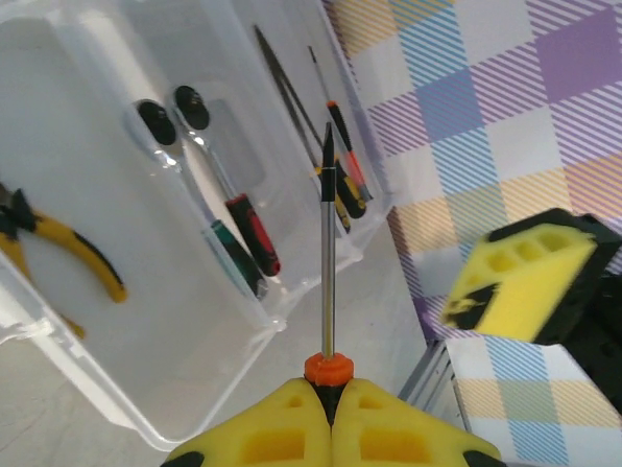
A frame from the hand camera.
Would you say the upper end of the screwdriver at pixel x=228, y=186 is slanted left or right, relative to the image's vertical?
Left.
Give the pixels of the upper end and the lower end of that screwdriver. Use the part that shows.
x=175, y=88 and x=276, y=274
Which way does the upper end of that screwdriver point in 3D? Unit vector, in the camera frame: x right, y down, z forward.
x=-0.43, y=-0.87, z=-0.24
